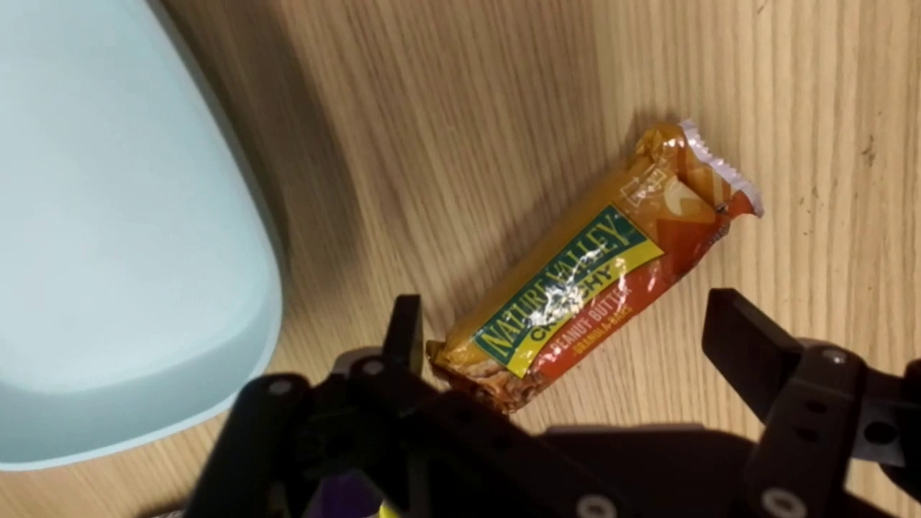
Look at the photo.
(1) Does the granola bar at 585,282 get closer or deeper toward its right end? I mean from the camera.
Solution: Closer.
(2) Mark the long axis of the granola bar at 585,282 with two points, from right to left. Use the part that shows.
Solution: 726,155 and 456,399
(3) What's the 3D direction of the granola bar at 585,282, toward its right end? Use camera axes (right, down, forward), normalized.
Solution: (0.67, -0.68, -0.29)
